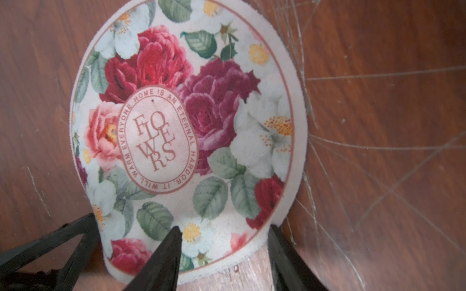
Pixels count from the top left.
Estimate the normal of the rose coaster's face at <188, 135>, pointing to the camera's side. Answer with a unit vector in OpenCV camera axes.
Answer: x=-0.23, y=0.04, z=-0.97
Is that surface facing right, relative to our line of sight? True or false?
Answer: False
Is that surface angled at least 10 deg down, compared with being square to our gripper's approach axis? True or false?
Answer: False
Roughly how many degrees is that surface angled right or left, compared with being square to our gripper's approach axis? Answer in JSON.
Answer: {"direction": "left", "degrees": 16}
